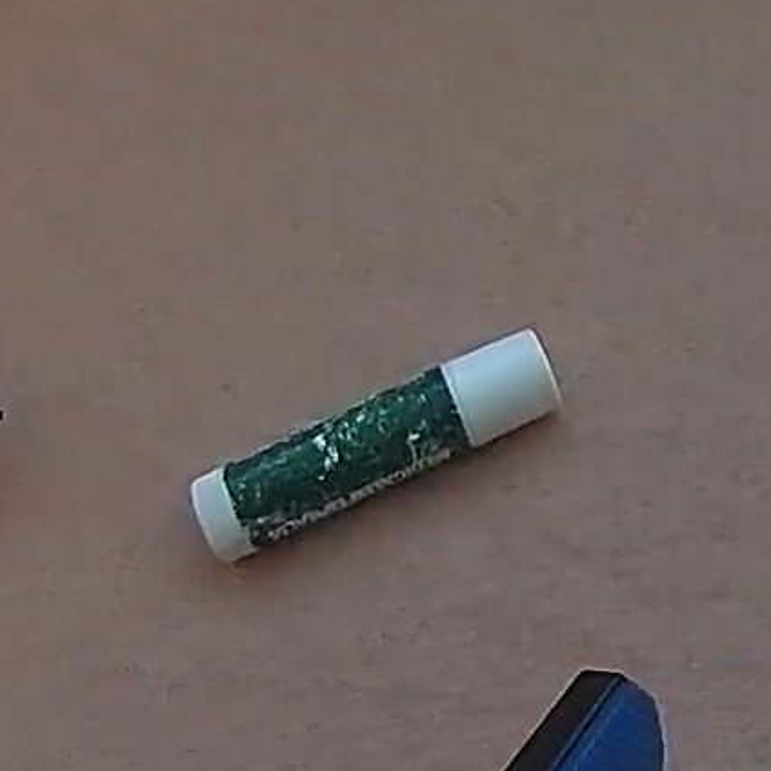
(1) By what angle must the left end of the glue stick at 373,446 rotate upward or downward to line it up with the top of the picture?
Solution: Turn it upward by 26 deg
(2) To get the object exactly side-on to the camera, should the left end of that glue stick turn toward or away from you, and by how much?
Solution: Turn it toward me by 3 deg
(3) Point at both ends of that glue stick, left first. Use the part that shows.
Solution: 202,532 and 548,363
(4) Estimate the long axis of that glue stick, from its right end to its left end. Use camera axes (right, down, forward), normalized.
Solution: [-0.91, 0.40, 0.03]
